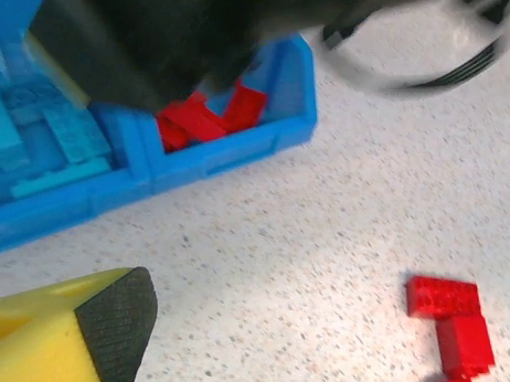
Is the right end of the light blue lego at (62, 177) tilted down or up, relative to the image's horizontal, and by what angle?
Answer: 17° up
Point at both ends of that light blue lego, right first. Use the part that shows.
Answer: (108, 162) and (11, 193)
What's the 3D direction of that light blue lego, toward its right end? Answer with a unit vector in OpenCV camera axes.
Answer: (0.87, -0.36, 0.33)
